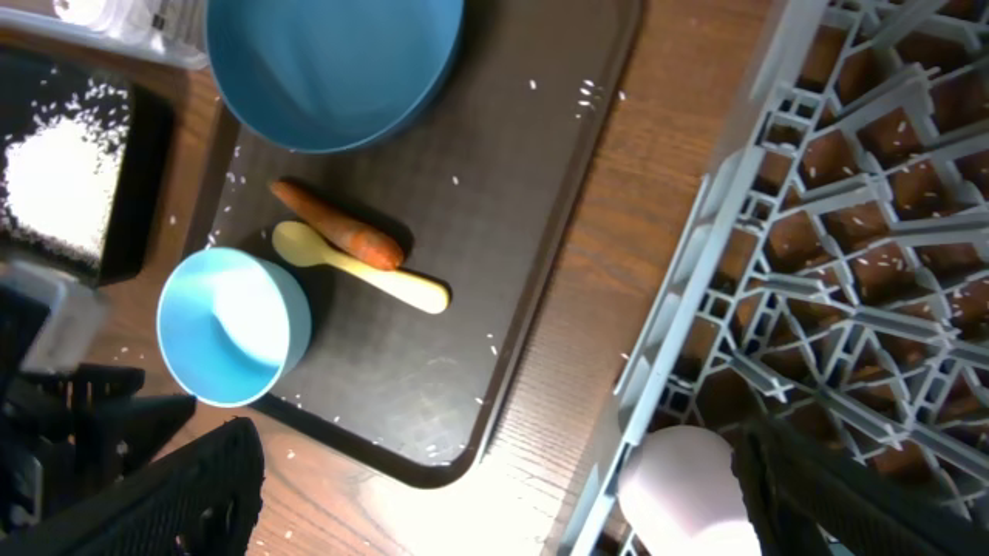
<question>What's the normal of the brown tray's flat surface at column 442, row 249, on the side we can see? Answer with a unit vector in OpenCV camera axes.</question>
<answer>[-0.23, 0.03, -0.97]</answer>
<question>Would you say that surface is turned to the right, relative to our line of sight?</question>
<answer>no</answer>
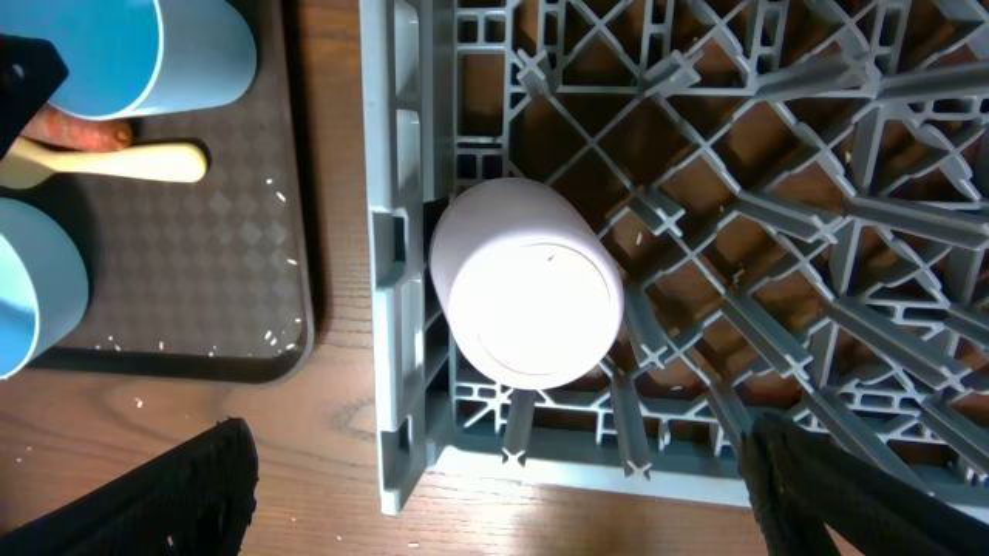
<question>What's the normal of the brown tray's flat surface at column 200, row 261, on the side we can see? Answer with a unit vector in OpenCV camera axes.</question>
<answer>[-0.13, 0.27, -0.95]</answer>
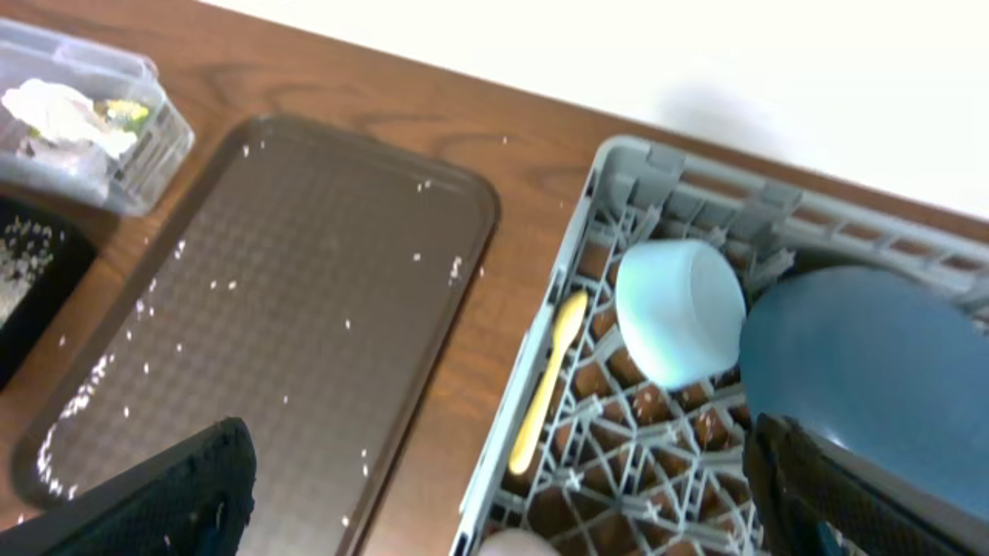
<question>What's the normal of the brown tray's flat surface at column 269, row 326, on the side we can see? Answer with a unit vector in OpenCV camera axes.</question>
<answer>[0.00, -0.37, -0.93]</answer>
